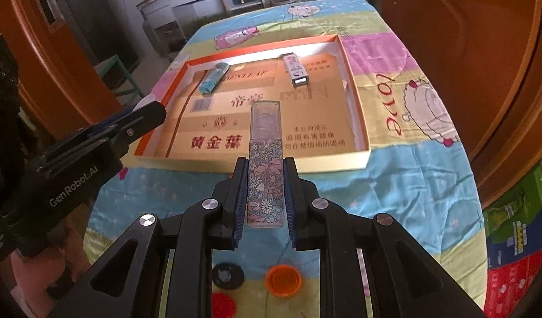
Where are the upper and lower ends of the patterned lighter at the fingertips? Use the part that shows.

<265, 101> and <266, 227>

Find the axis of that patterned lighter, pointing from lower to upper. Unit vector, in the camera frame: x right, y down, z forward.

x=-0.02, y=-0.91, z=0.40

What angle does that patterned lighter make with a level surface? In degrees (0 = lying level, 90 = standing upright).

7 degrees

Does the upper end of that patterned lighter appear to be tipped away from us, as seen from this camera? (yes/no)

yes

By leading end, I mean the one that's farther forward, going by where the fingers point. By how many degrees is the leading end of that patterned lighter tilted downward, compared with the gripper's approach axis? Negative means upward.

-38

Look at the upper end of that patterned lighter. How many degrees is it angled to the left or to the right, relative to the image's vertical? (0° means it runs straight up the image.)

0 degrees

